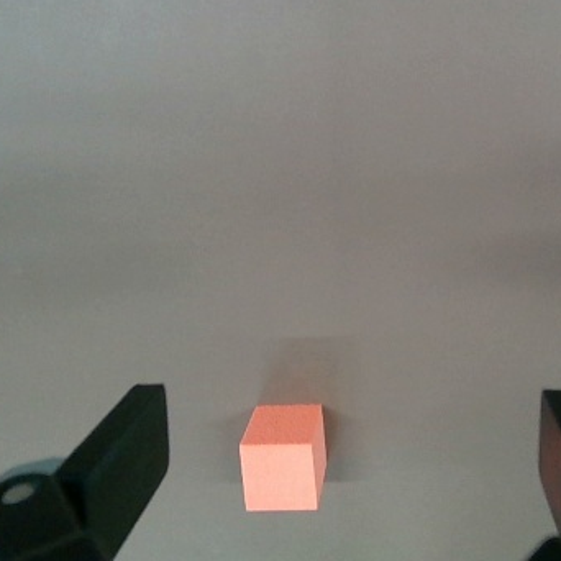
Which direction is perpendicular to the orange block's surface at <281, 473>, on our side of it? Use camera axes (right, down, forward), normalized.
[-0.18, 0.33, -0.93]

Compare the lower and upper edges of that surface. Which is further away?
Lower

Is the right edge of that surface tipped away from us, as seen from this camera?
No

